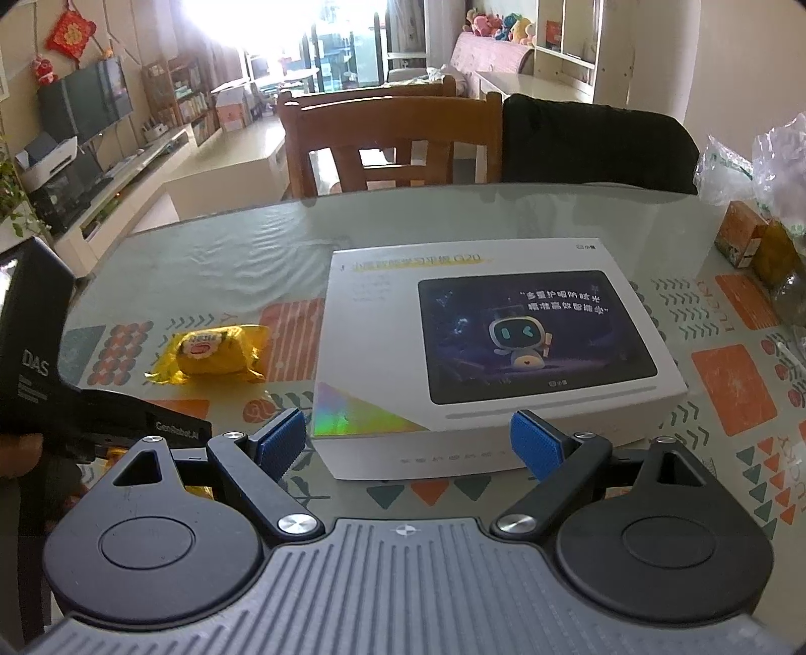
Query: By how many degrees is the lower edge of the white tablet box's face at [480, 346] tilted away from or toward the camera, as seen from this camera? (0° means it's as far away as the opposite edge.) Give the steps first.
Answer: Normal (right, down, forward): (-0.06, -0.67, -0.74)
Result: 39 degrees toward
